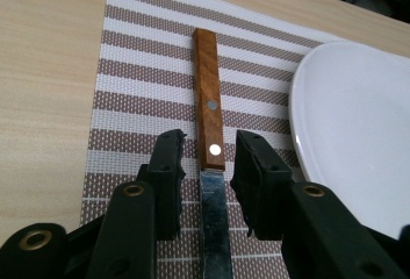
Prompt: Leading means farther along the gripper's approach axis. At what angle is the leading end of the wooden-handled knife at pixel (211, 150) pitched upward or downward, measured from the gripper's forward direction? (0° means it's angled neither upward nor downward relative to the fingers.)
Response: 49° up

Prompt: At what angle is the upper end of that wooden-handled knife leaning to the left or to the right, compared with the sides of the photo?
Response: 3° left

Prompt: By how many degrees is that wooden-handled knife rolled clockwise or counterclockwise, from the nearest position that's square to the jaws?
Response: 1° CCW

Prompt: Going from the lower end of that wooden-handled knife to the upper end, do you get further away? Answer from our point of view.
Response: yes

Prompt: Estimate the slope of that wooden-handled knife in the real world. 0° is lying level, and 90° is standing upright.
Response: 3°

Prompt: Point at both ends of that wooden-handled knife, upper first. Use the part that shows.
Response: (204, 28) and (217, 278)

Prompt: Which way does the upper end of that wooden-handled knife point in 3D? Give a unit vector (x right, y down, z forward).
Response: (-0.04, -0.92, 0.40)

